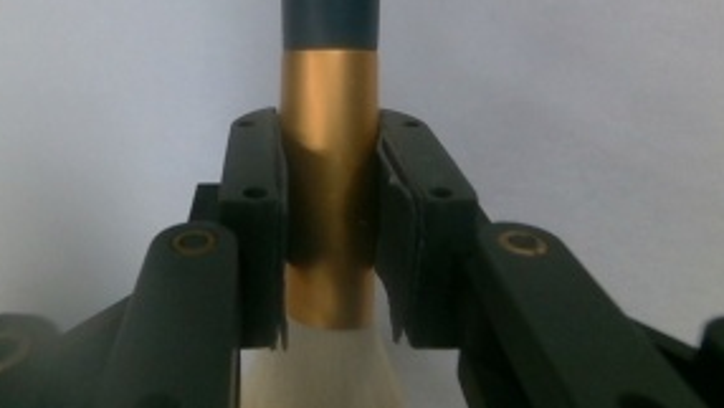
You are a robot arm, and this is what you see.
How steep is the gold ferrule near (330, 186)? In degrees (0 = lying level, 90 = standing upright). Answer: 28°.
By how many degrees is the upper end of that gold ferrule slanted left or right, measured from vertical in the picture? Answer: 0°.
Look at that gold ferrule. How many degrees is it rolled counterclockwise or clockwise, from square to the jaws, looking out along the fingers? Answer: Counterclockwise by 2°.
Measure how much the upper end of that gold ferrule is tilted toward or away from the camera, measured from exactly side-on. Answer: Toward the camera by 21°.
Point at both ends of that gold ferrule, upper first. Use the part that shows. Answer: (330, 51) and (329, 328)
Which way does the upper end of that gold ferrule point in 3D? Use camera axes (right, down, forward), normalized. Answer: (0.03, -0.93, -0.37)
